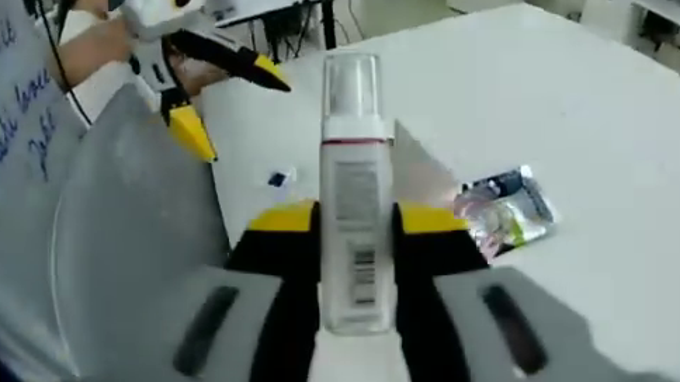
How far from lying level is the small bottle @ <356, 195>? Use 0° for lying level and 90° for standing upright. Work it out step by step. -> Ends: lower <363, 333>; upper <350, 53>
Axis, upper to lower (right, down, forward): (0.03, 1.00, -0.08)
Up: (-0.09, -0.60, -0.79)
Result: 33°
